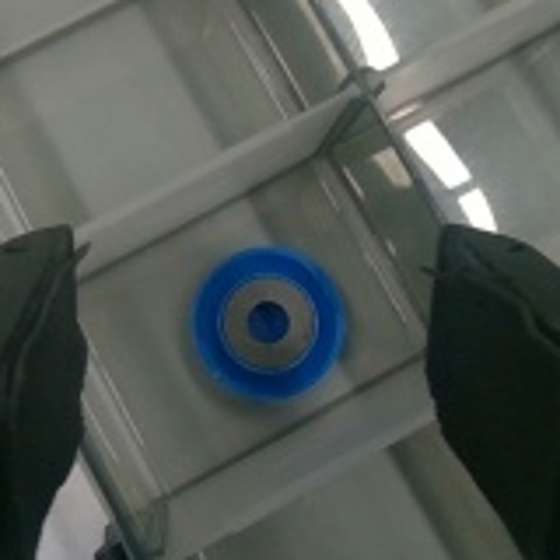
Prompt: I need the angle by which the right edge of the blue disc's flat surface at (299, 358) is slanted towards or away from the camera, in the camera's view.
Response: 10 deg away from the camera

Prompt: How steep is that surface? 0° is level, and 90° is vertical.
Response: 2 deg

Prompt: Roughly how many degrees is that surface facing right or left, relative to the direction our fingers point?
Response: 2 deg right

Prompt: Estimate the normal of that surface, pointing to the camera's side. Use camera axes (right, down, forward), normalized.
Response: (0.15, -0.08, -0.99)

